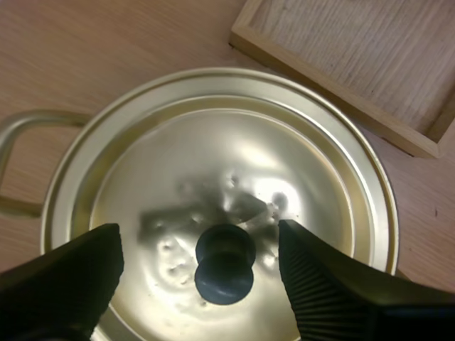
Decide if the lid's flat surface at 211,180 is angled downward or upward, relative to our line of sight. Downward
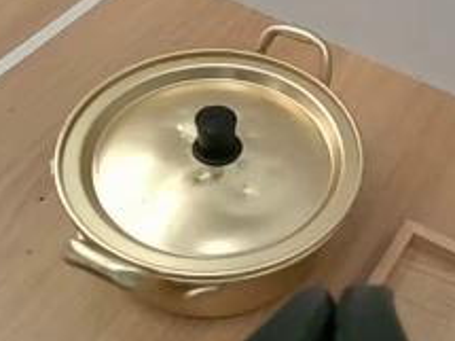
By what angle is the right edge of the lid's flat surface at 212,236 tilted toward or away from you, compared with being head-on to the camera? Toward me by 2 degrees
